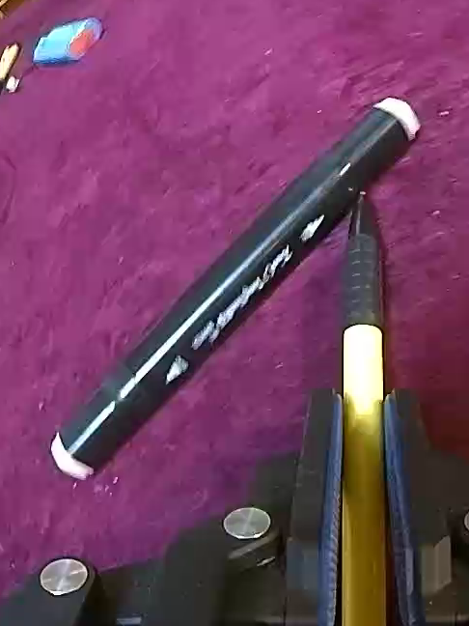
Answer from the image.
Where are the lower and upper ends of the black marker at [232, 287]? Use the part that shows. [59, 470] and [413, 109]
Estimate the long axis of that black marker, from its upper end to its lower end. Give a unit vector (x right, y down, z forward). [-0.69, 0.71, -0.10]
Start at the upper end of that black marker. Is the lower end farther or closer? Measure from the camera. closer
